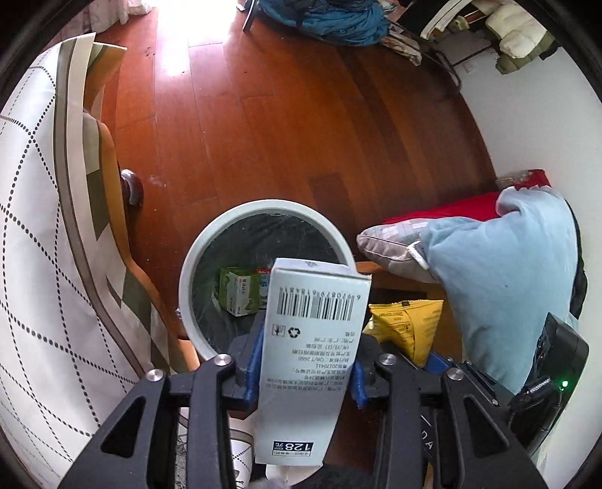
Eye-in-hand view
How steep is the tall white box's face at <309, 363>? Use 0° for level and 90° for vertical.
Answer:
20°.
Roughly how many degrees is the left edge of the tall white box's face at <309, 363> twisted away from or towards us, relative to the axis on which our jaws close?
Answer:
Towards us by 4°.
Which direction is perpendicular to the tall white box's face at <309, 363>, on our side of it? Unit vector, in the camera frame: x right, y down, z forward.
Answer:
(0.08, 0.04, -1.00)
